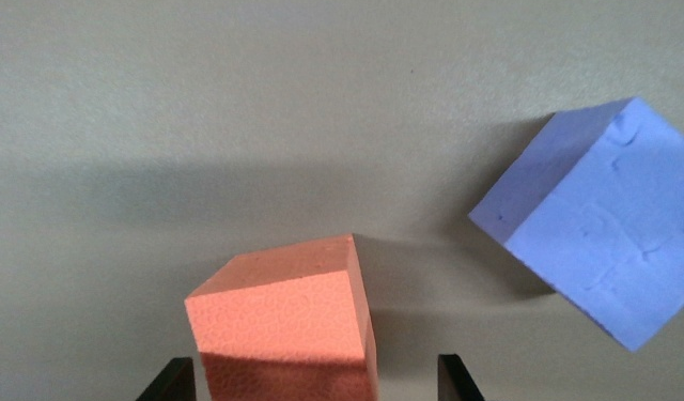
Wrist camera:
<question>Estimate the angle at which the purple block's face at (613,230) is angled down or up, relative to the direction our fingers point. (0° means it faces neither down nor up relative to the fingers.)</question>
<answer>1° down</answer>
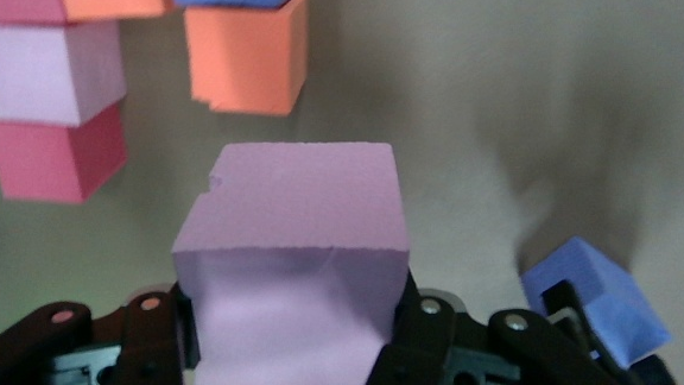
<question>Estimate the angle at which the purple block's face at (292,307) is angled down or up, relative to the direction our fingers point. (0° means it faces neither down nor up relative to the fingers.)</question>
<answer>15° down</answer>
